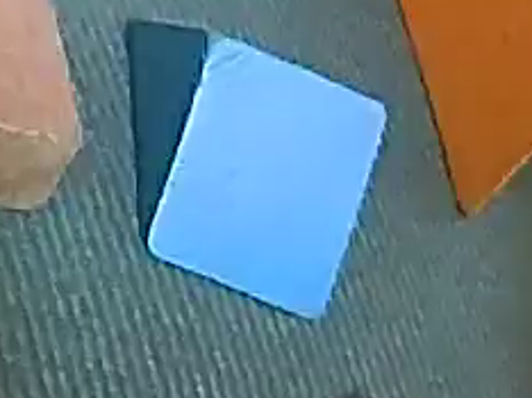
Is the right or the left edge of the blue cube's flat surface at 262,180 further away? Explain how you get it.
Normal (right, down, forward): [0.45, 0.21, -0.87]
Result: The right edge

